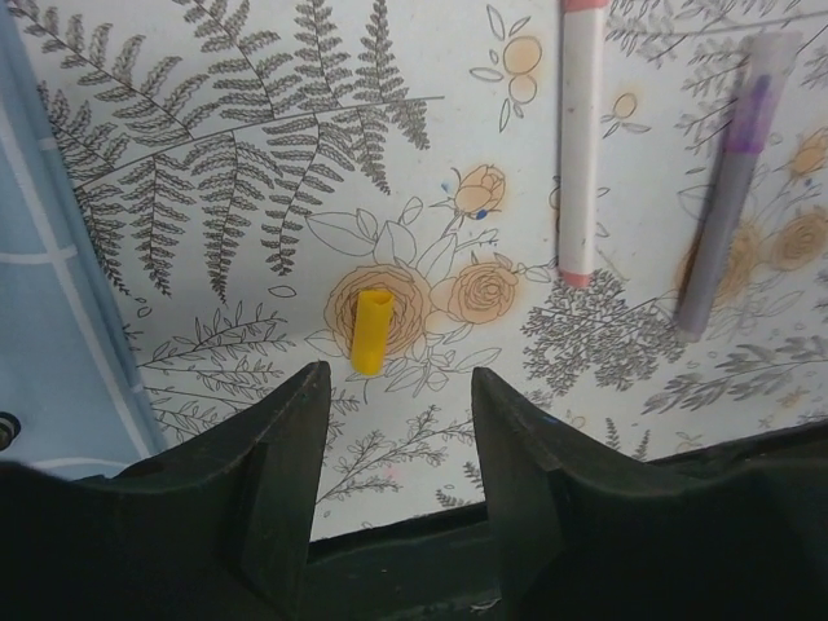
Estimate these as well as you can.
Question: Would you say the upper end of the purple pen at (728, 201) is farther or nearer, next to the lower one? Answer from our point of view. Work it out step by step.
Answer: Ends: upper (778, 33); lower (686, 341)
Axis, lower to upper (right, down, forward): (0.04, -0.91, -0.41)
Result: Nearer

